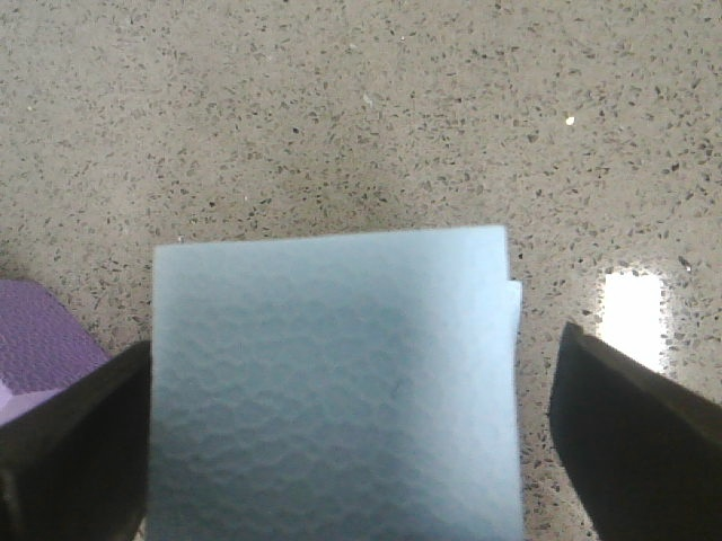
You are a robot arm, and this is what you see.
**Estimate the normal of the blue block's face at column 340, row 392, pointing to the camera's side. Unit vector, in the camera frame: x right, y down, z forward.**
x=-0.15, y=-0.10, z=-0.98

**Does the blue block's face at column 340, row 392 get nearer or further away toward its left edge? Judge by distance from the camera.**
further away

